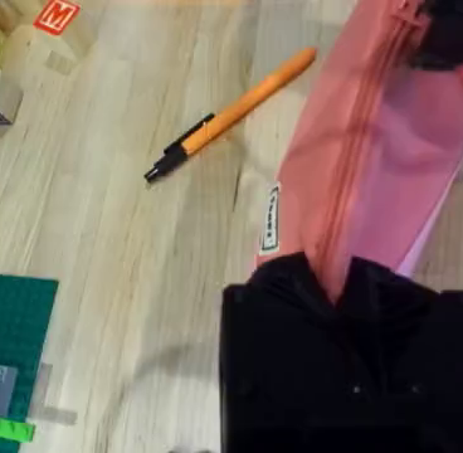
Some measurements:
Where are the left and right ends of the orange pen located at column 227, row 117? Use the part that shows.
column 144, row 177 and column 317, row 51

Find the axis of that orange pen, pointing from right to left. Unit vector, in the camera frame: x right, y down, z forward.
x=-0.80, y=0.59, z=-0.08

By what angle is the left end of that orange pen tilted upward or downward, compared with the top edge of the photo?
36 deg downward

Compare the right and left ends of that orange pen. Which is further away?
the right end

